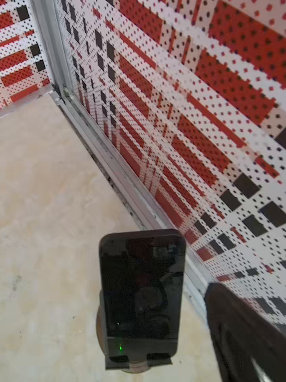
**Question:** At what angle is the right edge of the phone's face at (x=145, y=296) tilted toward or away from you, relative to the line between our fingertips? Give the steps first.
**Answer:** Normal (right, down, forward): [0.19, 0.44, -0.88]
Line between the fingertips: [0.98, -0.01, 0.21]
Result: 0°

